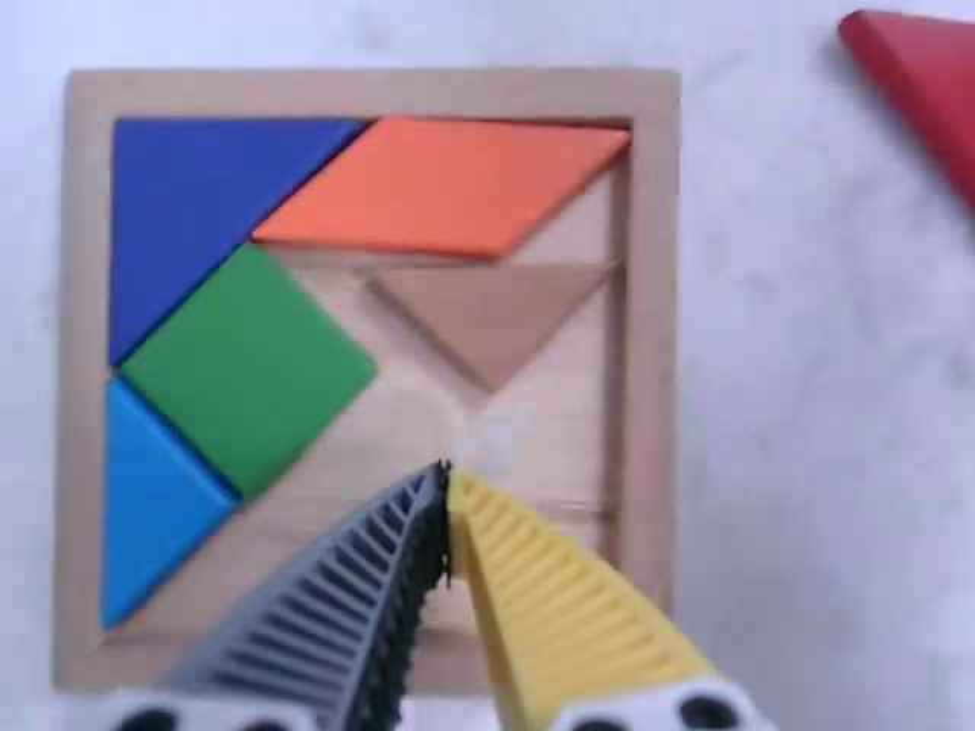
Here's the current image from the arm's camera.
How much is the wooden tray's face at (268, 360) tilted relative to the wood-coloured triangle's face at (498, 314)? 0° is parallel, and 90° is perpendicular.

4°

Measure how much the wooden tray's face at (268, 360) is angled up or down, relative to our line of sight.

3° down

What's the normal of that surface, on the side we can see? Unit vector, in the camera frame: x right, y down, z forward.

x=0.05, y=0.06, z=-1.00

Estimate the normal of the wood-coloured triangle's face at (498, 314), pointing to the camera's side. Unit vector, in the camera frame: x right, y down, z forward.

x=0.11, y=0.09, z=-0.99

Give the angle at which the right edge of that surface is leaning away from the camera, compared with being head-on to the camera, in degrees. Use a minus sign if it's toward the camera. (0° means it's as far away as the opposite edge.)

7

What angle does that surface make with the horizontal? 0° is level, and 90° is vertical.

10°

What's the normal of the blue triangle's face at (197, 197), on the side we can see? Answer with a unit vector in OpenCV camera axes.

x=-0.03, y=-0.04, z=-1.00

